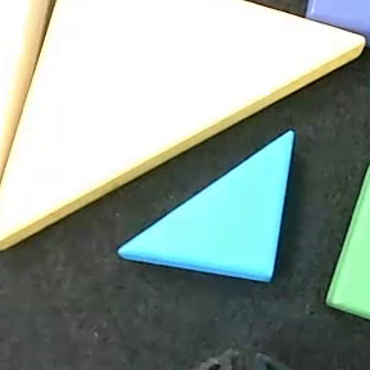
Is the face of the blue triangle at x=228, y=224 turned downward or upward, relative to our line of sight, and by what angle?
13° upward
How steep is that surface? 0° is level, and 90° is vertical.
3°
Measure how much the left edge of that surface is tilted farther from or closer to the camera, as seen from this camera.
2° farther from the camera
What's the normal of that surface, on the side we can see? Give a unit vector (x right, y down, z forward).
[-0.10, -0.29, -0.95]
